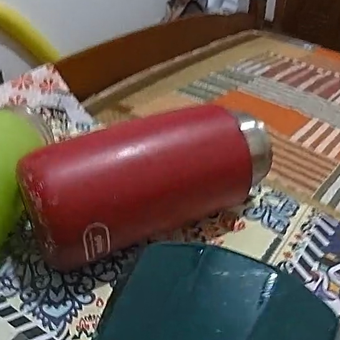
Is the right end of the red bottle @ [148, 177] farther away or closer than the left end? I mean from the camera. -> farther away
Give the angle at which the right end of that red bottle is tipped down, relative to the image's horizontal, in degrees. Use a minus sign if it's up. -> -20
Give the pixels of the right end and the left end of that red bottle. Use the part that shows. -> [269, 138] and [31, 225]
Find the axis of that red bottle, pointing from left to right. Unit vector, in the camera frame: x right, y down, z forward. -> (0.87, -0.31, 0.39)
